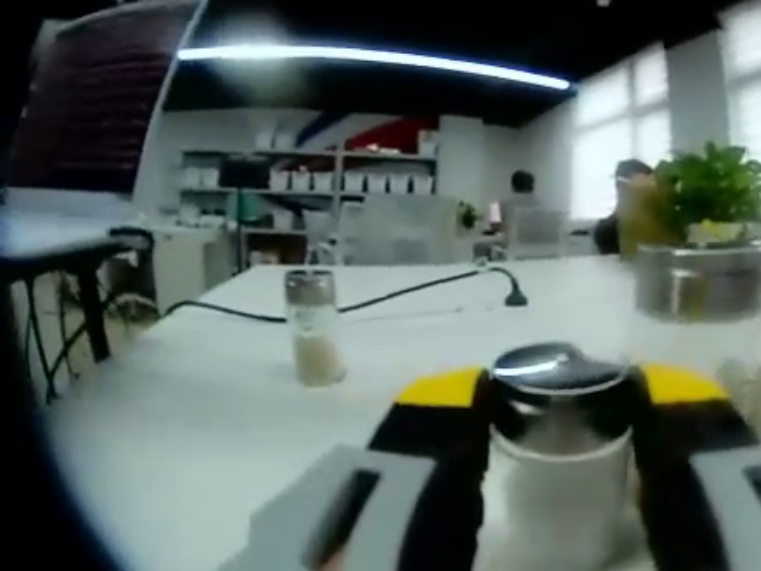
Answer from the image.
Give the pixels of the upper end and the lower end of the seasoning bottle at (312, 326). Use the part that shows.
(308, 269) and (321, 384)
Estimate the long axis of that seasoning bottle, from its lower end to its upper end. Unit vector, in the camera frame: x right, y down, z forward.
x=-0.02, y=-0.99, z=-0.15
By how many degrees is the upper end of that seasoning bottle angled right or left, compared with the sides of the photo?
Left by 6 deg
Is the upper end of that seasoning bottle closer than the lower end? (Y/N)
Y
